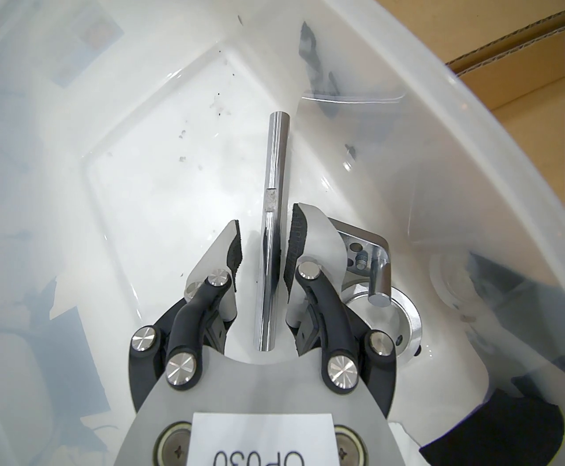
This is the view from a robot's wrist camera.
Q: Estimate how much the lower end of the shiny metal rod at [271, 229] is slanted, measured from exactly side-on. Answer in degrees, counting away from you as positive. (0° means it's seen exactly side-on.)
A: -3
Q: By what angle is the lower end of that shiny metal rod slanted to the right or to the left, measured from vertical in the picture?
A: 4 deg to the left.
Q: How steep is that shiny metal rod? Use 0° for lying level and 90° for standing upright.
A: 0 deg.
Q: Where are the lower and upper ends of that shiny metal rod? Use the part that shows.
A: [261, 351] and [278, 111]
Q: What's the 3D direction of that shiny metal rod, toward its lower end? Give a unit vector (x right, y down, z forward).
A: x=-0.07, y=1.00, z=-0.03
